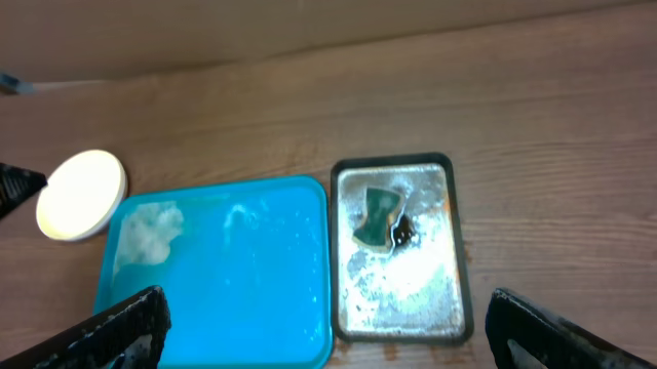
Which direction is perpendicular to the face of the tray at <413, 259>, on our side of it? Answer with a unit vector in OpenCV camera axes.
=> [-0.20, -0.35, -0.92]
